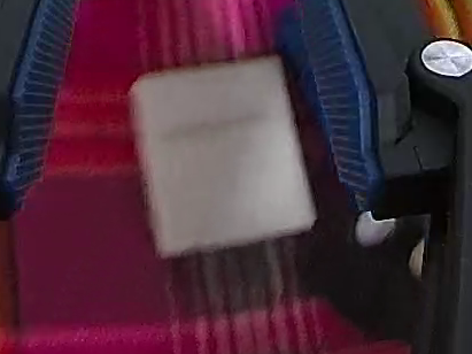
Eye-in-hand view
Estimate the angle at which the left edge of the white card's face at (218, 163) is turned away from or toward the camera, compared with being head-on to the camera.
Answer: 9 degrees toward
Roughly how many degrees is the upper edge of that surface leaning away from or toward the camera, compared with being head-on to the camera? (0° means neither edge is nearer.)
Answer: 5 degrees away
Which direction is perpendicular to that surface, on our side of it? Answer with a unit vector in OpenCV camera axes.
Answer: x=0.18, y=-0.07, z=-0.98
